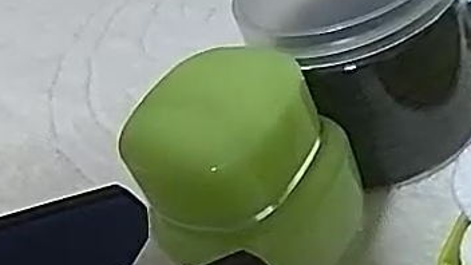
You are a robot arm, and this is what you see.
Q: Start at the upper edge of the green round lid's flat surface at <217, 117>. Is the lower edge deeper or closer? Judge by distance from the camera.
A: Closer
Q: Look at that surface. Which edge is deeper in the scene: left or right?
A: Left
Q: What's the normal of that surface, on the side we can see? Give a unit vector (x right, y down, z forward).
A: [-0.37, -0.69, -0.62]
